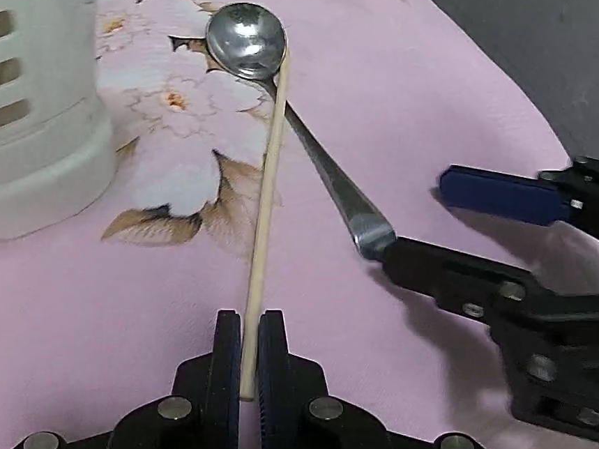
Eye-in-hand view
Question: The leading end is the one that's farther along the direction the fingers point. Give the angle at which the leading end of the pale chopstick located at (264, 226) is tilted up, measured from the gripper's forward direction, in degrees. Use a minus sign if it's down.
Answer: 36

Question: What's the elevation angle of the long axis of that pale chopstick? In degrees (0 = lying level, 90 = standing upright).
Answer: 2 deg

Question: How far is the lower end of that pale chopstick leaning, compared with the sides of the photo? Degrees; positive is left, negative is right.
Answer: 7

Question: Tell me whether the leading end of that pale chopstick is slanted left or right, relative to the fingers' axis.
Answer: Right

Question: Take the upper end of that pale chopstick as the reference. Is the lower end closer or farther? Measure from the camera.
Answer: Closer

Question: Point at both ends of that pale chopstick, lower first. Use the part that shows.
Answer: (240, 400) and (285, 51)

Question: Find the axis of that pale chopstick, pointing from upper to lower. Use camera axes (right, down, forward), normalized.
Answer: (-0.05, 0.78, -0.62)

